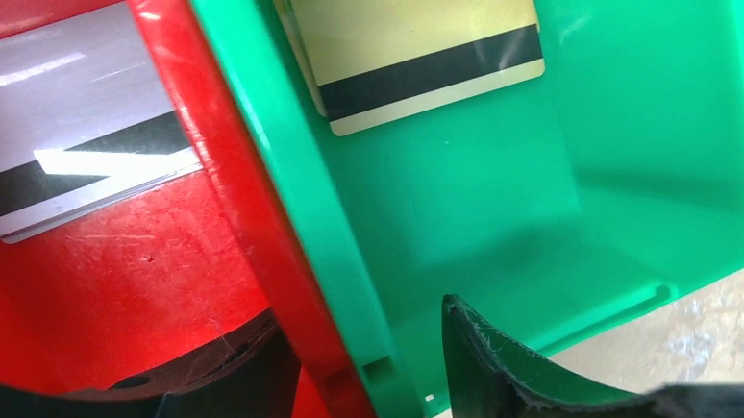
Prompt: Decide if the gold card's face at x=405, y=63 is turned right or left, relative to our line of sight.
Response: Right.

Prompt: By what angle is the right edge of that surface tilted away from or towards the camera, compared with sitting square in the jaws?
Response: Away by 12 degrees.

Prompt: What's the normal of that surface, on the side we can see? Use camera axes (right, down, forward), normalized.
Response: x=0.15, y=0.17, z=-0.97

